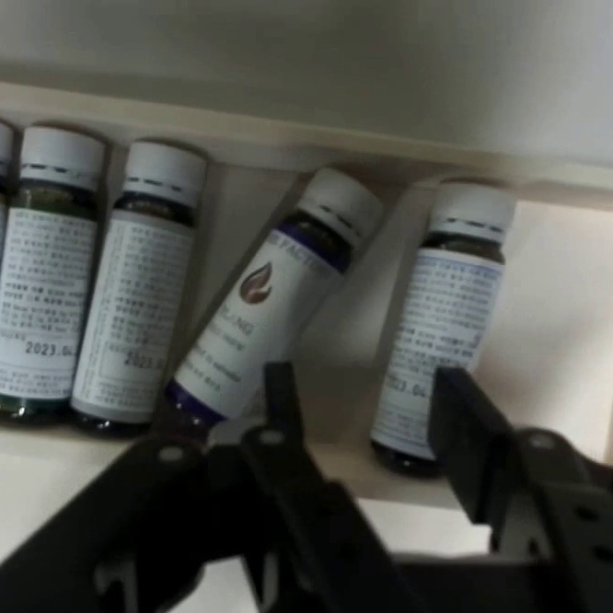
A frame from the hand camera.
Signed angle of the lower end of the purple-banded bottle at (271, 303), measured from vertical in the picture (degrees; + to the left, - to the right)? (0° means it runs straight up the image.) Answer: 35
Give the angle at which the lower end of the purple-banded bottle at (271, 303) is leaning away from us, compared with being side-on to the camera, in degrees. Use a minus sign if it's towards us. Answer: -2
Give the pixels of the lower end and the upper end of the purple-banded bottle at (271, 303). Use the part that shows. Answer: (188, 422) and (356, 180)
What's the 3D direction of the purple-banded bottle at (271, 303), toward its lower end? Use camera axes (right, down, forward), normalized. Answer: x=-0.57, y=0.82, z=-0.06
